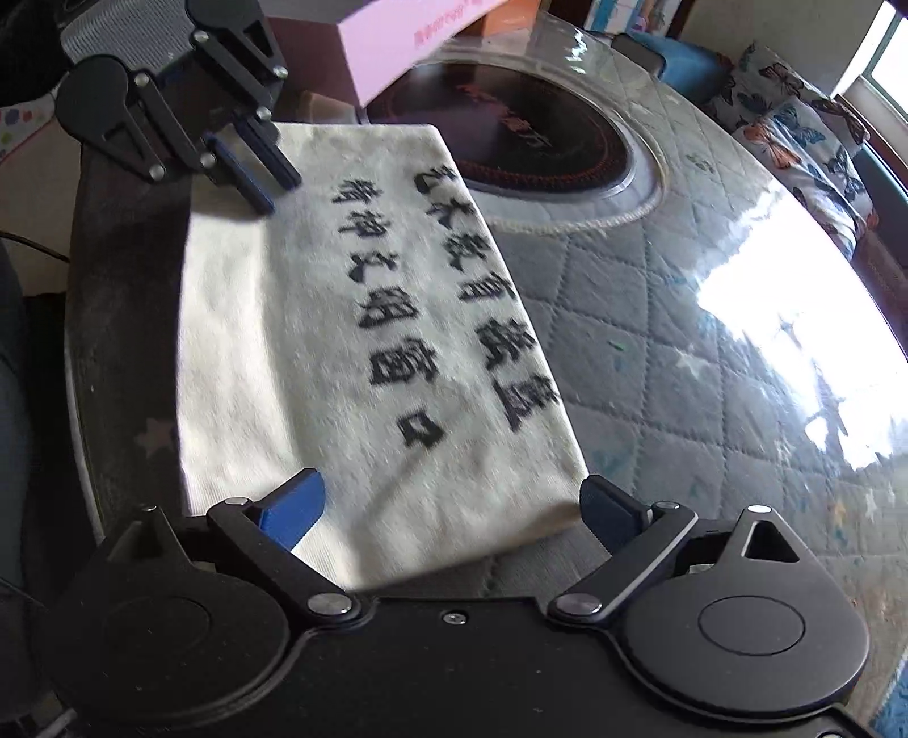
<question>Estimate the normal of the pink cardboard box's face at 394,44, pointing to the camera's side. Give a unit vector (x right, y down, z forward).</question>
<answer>(0.84, 0.51, -0.19)</answer>
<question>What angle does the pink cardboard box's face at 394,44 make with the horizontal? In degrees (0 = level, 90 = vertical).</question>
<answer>85 degrees</answer>
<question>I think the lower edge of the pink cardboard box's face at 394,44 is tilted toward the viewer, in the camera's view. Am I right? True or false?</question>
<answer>false</answer>
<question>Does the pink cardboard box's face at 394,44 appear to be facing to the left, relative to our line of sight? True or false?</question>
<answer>false</answer>
